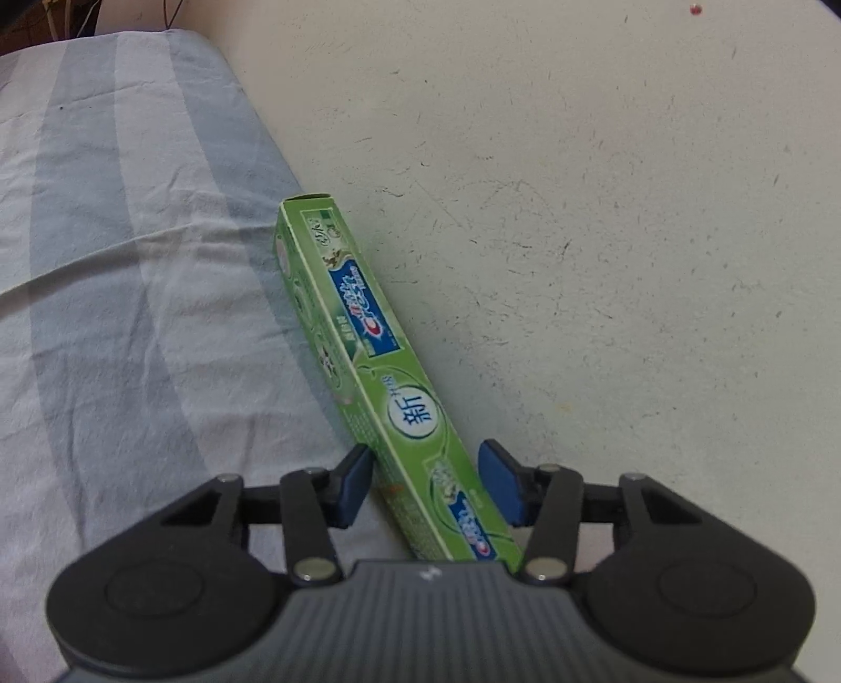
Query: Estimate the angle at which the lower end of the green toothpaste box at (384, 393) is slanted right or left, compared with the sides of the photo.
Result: 27 degrees right
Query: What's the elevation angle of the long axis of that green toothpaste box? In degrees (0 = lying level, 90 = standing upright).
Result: 4 degrees
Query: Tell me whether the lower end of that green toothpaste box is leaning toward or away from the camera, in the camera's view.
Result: toward
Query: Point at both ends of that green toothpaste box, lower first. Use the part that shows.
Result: (486, 584) and (292, 197)
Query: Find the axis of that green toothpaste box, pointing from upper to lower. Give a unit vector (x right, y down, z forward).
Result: (0.46, 0.81, -0.36)
